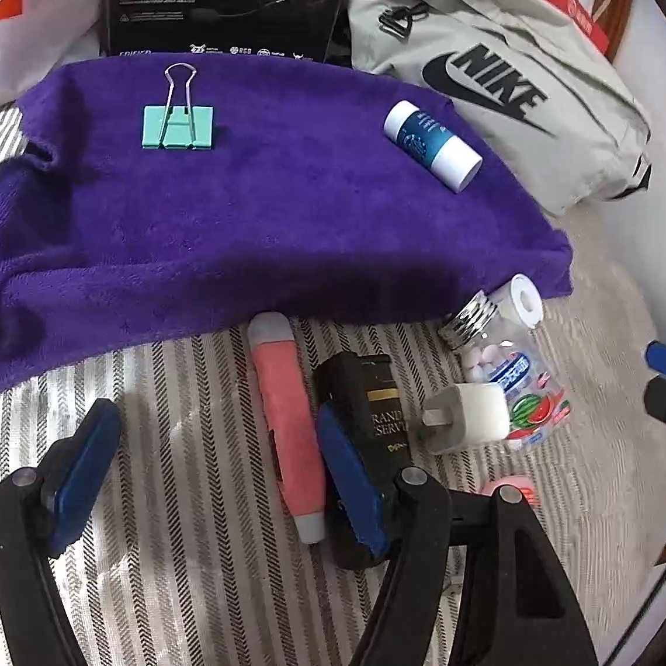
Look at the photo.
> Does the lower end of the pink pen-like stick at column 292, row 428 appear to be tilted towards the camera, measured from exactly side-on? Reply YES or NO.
YES
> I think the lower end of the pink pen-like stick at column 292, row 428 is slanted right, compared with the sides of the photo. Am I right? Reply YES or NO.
YES
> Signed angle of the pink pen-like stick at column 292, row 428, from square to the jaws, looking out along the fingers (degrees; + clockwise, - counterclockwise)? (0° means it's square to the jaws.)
-11
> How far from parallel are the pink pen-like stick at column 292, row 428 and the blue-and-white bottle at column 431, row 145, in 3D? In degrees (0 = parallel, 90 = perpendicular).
27°
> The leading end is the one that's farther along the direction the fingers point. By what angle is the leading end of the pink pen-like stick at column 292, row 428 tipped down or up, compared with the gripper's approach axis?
46° up
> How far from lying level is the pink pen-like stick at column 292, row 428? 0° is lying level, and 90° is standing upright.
0°
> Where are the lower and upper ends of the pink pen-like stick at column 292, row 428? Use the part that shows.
column 313, row 543 and column 267, row 312
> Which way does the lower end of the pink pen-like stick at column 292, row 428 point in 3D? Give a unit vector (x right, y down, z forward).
[0.28, 0.89, -0.36]
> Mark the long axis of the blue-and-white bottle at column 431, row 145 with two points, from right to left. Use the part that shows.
column 471, row 182 and column 389, row 111
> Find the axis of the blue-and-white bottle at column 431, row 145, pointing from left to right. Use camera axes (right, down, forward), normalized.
[0.63, 0.77, -0.10]
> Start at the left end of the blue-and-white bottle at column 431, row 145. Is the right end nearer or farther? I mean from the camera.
nearer
